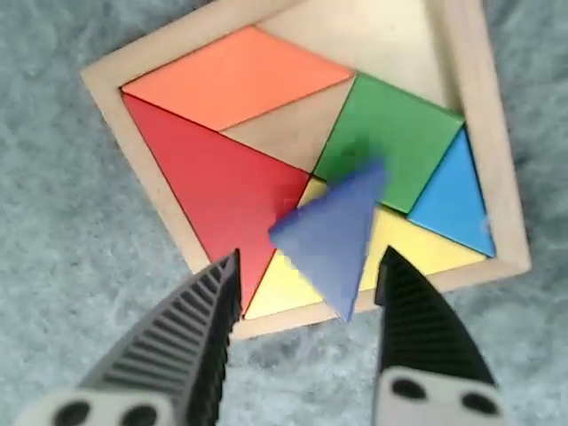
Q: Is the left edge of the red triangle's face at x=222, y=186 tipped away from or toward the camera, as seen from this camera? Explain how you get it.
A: Normal (right, down, forward): (-0.13, 0.43, -0.89)
Result: away
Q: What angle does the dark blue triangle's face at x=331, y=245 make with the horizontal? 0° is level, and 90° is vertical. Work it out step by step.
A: Normal (right, down, forward): (-0.23, 0.34, -0.91)
Up: (-0.13, 0.42, -0.90)
Result: 7°
